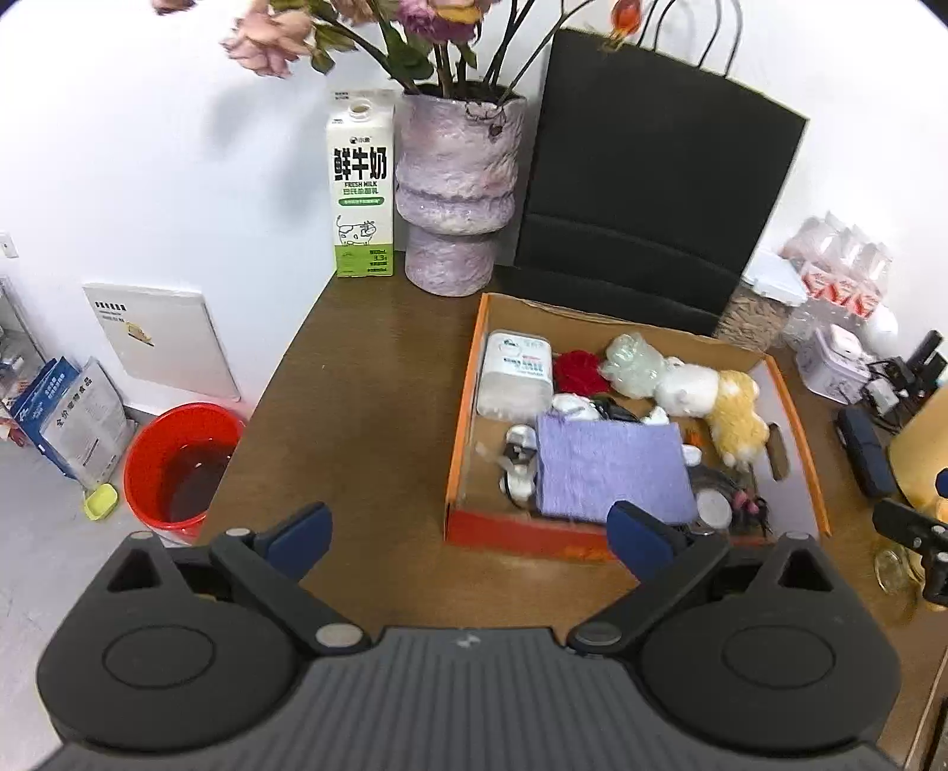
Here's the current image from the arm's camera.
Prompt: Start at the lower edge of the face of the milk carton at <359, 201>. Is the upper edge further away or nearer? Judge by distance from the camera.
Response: nearer

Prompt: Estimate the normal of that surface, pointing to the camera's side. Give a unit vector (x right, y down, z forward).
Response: x=0.11, y=0.74, z=-0.66

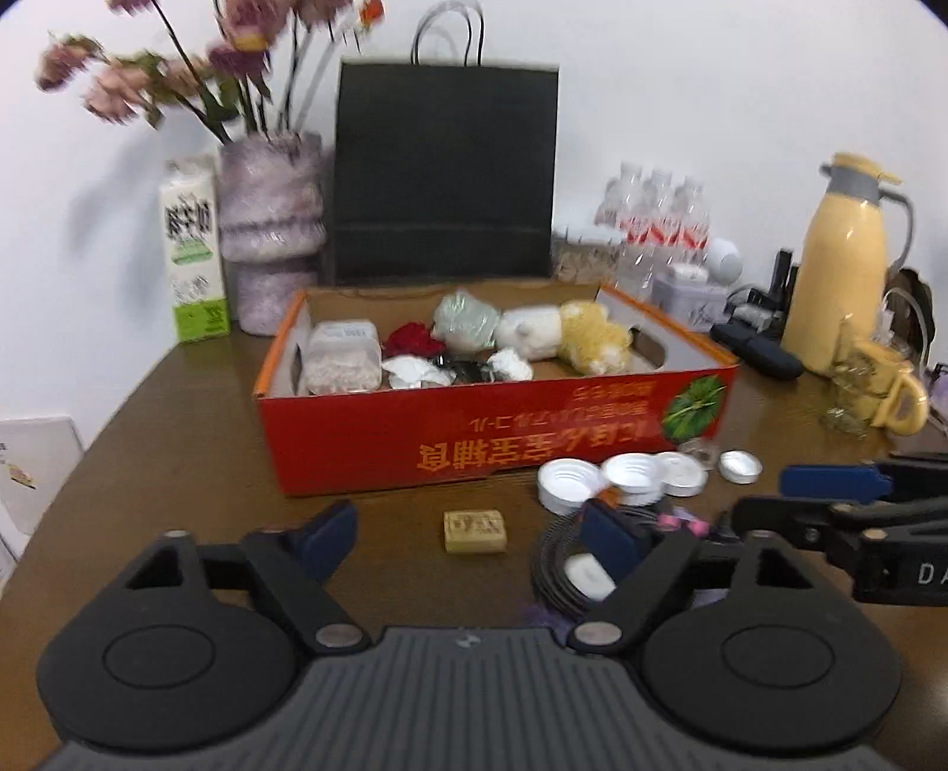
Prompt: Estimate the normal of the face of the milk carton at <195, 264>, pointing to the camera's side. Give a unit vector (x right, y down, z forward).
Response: x=0.42, y=0.41, z=-0.81

